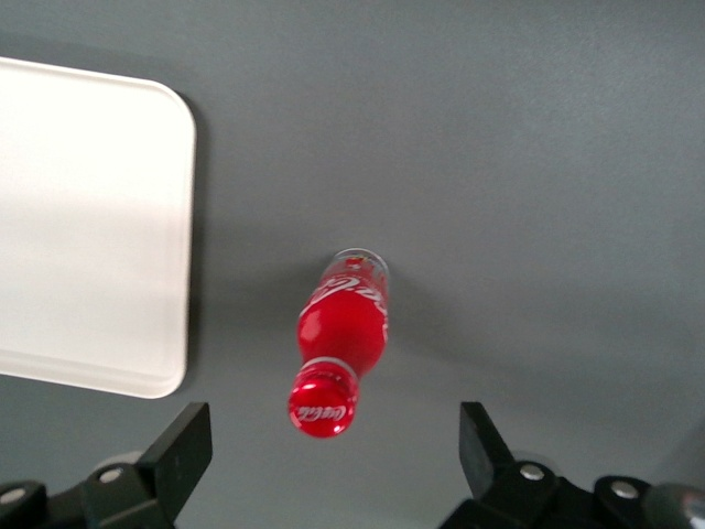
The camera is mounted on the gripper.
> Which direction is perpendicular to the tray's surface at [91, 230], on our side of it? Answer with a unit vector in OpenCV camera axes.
(-0.07, 0.26, -0.96)
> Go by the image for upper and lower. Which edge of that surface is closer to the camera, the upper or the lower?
upper
